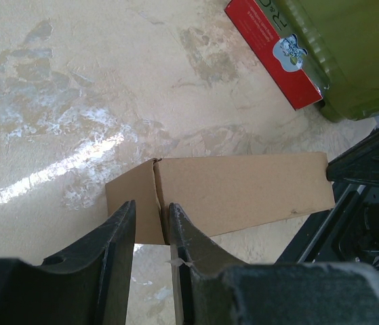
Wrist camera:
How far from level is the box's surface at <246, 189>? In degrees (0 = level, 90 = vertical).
0°.
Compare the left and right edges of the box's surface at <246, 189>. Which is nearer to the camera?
Left.
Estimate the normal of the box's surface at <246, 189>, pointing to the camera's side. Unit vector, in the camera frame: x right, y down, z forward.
(0.55, -0.24, -0.80)
